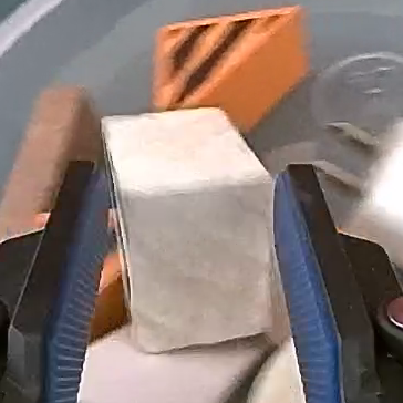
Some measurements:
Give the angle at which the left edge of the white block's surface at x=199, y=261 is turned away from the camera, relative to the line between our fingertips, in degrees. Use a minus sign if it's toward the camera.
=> -3
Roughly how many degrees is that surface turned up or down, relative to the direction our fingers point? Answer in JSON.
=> {"direction": "down", "degrees": 5}
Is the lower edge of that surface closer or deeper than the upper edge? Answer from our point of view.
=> Deeper
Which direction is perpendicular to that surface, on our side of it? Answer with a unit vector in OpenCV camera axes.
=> (0.07, 0.60, -0.80)
